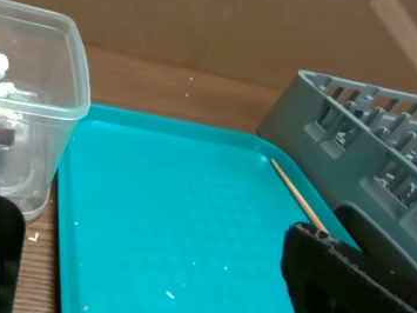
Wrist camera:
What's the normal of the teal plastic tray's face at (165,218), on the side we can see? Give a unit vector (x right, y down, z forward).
[0.43, -0.74, -0.51]

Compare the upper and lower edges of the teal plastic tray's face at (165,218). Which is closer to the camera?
Lower.

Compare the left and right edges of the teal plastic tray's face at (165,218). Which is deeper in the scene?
Right.

